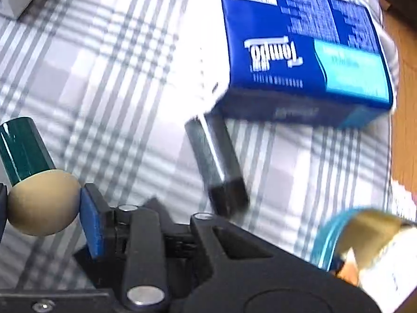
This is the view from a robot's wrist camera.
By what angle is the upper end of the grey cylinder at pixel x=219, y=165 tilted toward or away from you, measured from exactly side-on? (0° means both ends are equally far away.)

5° away from me

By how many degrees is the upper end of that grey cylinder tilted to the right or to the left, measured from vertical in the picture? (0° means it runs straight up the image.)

16° to the left

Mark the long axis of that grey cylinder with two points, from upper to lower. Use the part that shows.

x=203, y=114 and x=233, y=217

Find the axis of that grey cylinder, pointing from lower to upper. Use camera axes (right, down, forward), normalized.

(-0.30, -0.94, 0.13)

